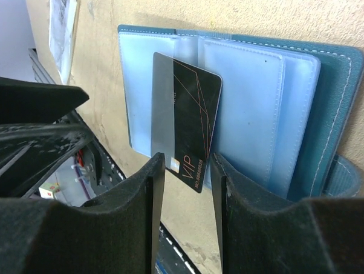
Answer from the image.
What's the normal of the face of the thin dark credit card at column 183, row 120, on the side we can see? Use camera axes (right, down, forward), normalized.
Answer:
x=-0.73, y=0.33, z=-0.60
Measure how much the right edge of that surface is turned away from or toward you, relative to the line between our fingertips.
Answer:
Toward me by 45 deg.
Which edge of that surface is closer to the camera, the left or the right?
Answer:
The right edge.
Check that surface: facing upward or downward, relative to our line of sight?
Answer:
Downward.
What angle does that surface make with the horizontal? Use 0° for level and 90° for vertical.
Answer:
4 deg.
